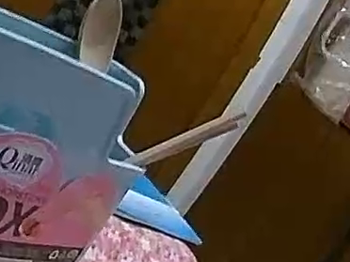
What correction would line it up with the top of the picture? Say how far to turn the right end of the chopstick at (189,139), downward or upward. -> turn it 23 degrees down
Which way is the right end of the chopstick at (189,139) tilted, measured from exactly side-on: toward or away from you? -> away
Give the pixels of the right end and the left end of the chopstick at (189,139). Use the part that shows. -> (245,115) and (131,163)
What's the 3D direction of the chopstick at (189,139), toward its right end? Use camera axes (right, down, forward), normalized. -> x=0.91, y=-0.39, z=0.15
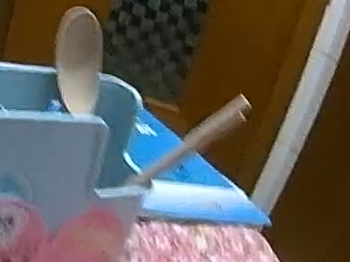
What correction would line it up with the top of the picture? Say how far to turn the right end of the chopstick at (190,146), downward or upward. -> turn it 35 degrees down
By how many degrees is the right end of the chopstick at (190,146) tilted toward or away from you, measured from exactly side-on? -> 5 degrees toward
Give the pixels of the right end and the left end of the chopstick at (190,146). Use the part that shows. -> (250,104) and (129,187)
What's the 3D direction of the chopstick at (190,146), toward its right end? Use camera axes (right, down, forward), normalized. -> x=0.82, y=-0.57, z=-0.09
